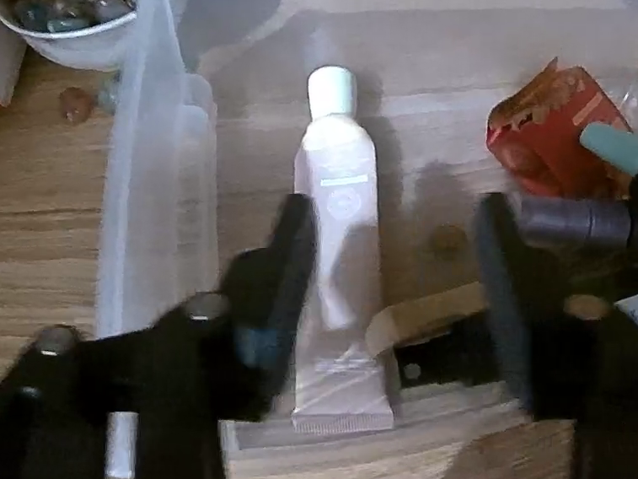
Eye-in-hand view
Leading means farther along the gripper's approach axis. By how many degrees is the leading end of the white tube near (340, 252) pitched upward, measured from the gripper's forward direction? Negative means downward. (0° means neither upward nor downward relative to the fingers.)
36

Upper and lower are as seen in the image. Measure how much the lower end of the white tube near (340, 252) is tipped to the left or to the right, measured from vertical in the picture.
0°.

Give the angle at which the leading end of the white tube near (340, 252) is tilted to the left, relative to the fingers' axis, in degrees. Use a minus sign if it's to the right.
3

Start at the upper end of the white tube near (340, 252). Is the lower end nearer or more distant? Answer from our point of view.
Nearer.

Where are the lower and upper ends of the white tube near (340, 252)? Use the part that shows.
(343, 435) and (341, 66)

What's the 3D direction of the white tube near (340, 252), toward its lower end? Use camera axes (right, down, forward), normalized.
x=-0.02, y=0.94, z=-0.35

